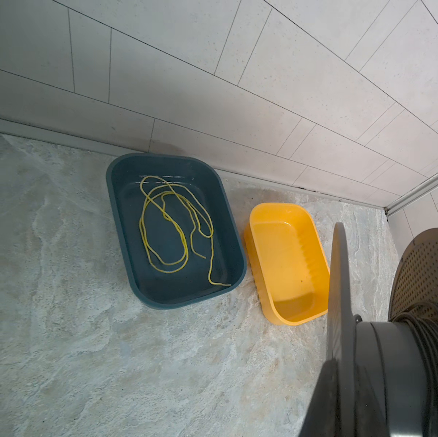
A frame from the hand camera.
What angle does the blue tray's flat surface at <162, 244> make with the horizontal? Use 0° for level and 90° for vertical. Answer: 2 deg
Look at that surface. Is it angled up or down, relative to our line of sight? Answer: Up
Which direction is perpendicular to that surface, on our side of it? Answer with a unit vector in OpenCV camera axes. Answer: [0.29, -0.43, -0.86]
